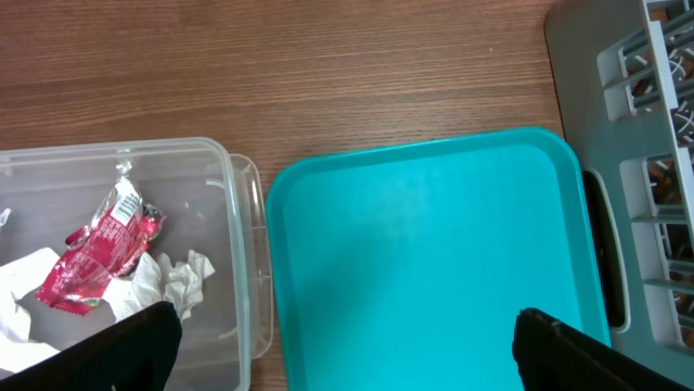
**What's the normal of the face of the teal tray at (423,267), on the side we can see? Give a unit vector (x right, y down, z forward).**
(0.03, -0.06, -1.00)

